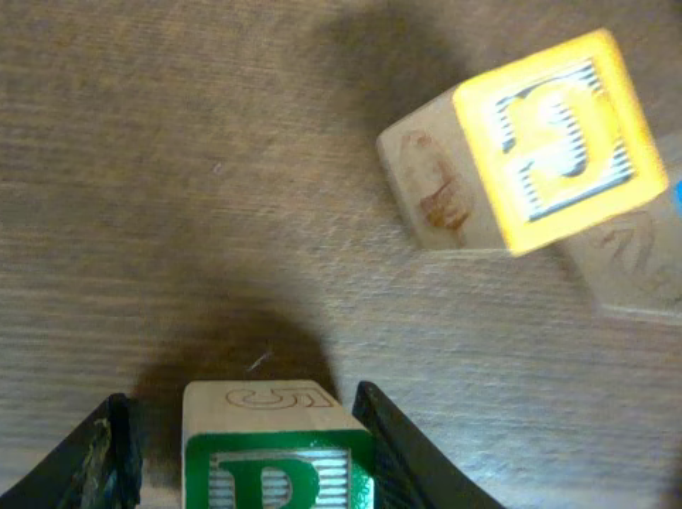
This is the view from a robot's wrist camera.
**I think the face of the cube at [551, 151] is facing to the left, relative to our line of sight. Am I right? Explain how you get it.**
Normal (right, down, forward): (0.30, 0.02, -0.95)
Result: Nope.

